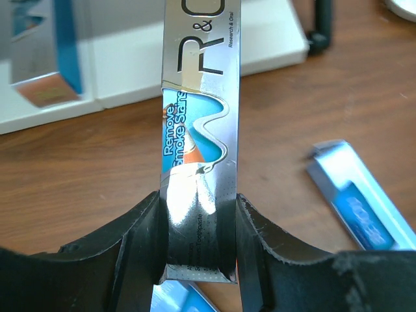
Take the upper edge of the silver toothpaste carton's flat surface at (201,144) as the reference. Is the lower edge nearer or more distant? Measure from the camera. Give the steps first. Normal (right, down, forward): x=-0.01, y=-0.15, z=-0.99
Result: Nearer.
